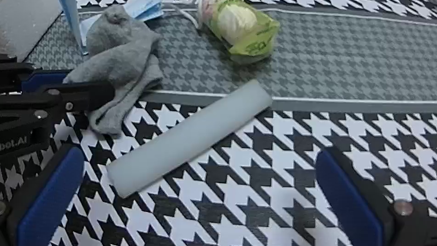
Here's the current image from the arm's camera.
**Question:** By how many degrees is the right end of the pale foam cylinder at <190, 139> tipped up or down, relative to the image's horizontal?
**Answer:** up by 32°

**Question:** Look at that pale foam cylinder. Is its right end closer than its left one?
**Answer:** no

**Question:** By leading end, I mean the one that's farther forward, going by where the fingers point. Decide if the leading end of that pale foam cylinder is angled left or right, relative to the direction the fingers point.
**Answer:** right

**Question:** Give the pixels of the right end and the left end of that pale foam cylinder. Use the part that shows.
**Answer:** <266, 89> and <112, 186>

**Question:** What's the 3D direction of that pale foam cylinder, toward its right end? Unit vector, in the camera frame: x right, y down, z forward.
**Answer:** x=0.80, y=-0.52, z=0.30

